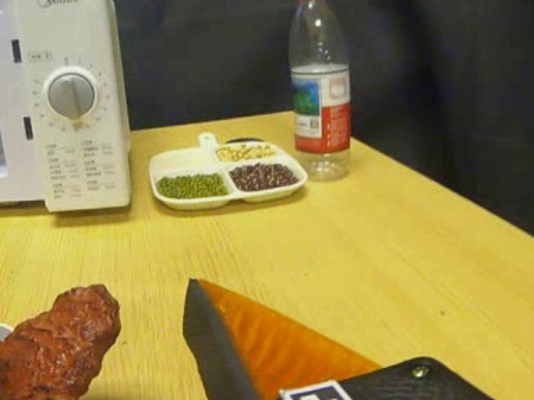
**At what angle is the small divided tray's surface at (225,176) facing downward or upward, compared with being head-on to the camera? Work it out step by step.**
Normal (right, down, forward): (-0.01, -0.89, -0.46)
Result: up by 66 deg

